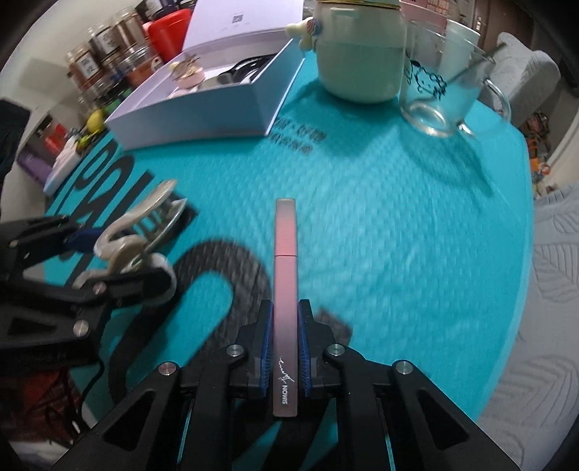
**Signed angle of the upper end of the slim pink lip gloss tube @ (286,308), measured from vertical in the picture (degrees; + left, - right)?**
0

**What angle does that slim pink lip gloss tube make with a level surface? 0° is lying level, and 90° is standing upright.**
3 degrees

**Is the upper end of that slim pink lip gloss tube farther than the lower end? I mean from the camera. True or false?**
true

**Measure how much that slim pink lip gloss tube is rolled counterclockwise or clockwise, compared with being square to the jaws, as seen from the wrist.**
0 degrees

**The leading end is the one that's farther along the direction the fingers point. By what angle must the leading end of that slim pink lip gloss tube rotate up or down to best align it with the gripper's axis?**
turn it down by 50 degrees

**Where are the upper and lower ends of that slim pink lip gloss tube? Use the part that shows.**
(285,198) and (286,417)

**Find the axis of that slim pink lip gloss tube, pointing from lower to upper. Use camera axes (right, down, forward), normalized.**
x=-0.01, y=-0.88, z=0.48

